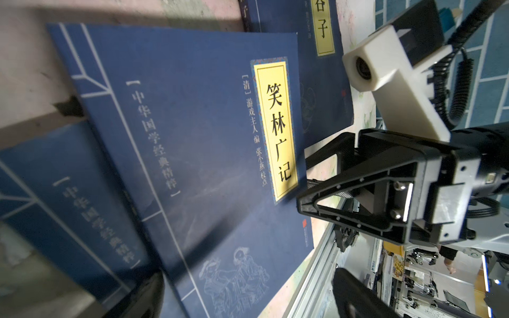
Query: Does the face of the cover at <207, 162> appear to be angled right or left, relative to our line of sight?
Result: right
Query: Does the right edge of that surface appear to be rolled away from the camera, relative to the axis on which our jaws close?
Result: yes
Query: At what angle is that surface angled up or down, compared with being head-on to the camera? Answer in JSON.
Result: {"direction": "down", "degrees": 8}
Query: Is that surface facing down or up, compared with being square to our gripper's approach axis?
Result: up
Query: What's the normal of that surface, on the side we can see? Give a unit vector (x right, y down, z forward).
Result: x=0.67, y=0.11, z=-0.74
